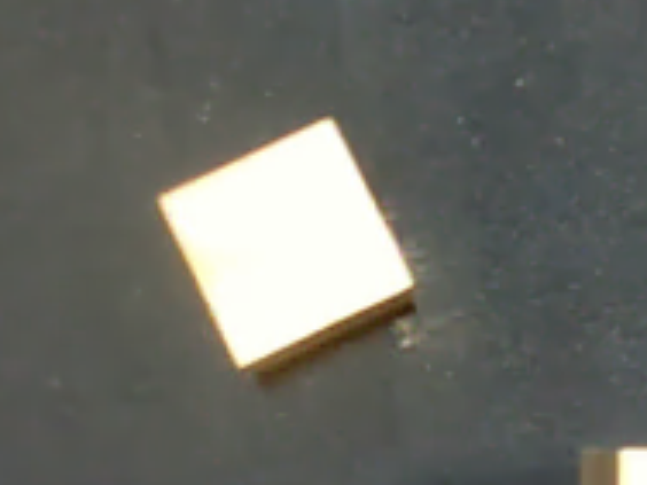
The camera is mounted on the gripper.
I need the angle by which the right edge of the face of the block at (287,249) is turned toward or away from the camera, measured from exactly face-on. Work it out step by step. Normal (right, down, forward): [-0.06, -0.12, -0.99]
Result: toward the camera by 5 deg
